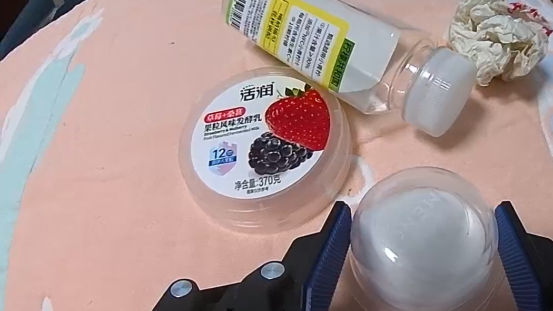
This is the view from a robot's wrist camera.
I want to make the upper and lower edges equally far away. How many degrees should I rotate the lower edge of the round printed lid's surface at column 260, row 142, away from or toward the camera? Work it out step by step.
Normal (right, down, forward): x=-0.25, y=-0.53, z=-0.81
Result: Turn it 36 deg away from the camera.
